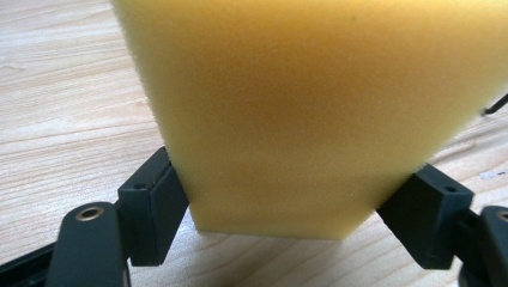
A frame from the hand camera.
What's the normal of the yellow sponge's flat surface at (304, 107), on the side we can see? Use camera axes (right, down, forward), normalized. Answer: (-0.06, 0.80, -0.60)
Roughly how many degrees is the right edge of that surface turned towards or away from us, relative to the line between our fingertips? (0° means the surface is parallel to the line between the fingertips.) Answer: Towards by 3°
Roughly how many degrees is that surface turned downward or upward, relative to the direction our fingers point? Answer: Down by 36°
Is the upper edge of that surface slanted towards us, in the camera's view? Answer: Yes
